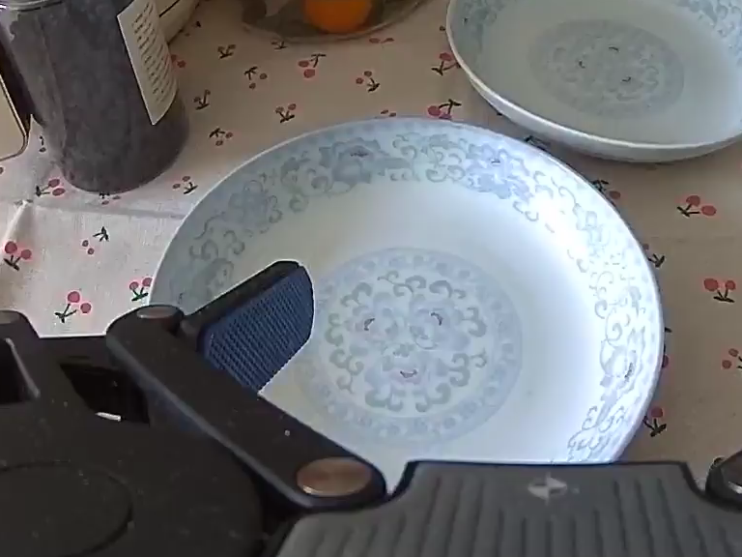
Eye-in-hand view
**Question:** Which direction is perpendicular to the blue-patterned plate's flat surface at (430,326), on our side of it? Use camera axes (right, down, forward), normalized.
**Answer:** x=-0.05, y=-0.57, z=-0.82

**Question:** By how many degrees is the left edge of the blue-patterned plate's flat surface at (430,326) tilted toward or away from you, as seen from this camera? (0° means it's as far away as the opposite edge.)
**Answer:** 0 deg.

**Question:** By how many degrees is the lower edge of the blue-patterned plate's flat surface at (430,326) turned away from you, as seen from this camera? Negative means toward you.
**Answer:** -31

